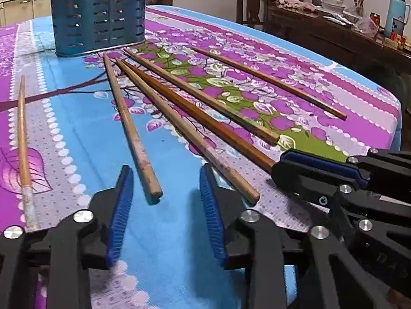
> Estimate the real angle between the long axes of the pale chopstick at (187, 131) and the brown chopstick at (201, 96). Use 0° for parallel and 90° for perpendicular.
8 degrees
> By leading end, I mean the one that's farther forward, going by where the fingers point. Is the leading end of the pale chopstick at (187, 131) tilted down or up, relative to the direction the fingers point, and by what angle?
up by 17 degrees
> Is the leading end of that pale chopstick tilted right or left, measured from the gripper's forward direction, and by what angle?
left by 29 degrees
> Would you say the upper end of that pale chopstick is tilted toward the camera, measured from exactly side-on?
no
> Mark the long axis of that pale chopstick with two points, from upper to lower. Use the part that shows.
(117, 60) and (257, 202)
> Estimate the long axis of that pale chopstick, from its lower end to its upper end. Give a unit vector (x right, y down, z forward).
(-0.58, -0.60, 0.55)
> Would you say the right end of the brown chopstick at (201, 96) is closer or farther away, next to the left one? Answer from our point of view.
closer
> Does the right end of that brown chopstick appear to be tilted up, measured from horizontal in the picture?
no
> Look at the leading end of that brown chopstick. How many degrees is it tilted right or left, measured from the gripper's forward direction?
left by 37 degrees
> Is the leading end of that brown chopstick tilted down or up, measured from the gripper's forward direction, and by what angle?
up by 17 degrees
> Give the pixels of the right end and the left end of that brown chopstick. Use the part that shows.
(277, 143) and (124, 51)
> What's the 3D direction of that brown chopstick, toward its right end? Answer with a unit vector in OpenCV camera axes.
(0.69, 0.55, -0.47)
